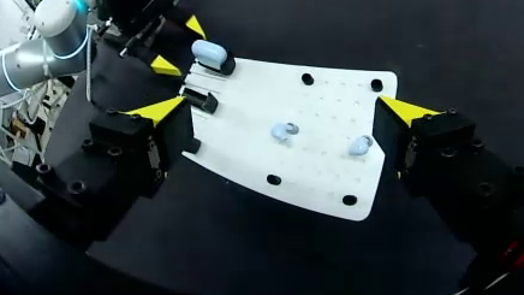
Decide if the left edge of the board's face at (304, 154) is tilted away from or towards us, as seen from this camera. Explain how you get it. Normal (right, down, forward): x=-0.45, y=-0.22, z=-0.87
Result: away
